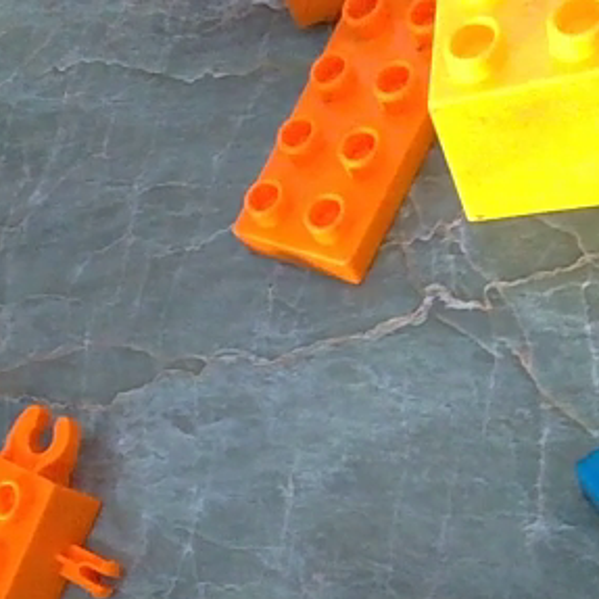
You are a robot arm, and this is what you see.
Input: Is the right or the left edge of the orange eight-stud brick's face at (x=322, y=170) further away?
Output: the left edge
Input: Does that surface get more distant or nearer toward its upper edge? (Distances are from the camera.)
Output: more distant
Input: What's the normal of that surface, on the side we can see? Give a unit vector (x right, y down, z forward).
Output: (-0.33, -0.41, -0.85)
